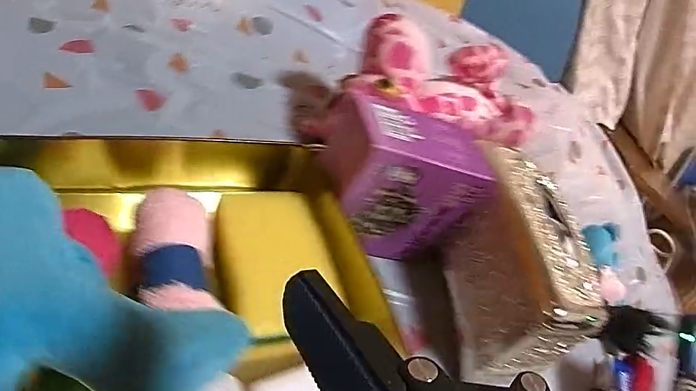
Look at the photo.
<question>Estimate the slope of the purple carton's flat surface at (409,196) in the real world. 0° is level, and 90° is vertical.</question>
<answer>88 degrees</answer>
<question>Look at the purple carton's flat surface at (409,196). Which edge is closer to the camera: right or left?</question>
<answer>left</answer>
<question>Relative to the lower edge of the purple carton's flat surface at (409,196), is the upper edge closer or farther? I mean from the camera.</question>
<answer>closer</answer>
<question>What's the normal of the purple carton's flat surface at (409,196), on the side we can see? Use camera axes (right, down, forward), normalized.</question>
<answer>[0.22, 0.72, -0.66]</answer>
